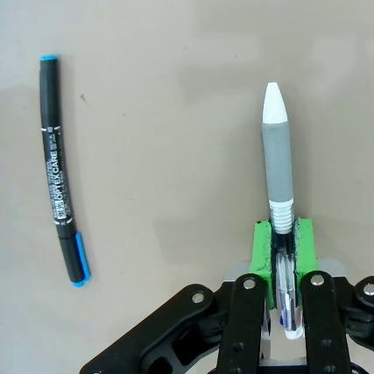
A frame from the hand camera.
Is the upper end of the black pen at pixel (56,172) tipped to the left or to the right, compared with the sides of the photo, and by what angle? 8 degrees left.
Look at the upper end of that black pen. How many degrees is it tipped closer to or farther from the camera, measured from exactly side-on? 20 degrees closer.
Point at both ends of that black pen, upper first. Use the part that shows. (48,55) and (82,286)
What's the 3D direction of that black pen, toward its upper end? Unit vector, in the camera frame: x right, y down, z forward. (-0.02, -0.92, -0.39)
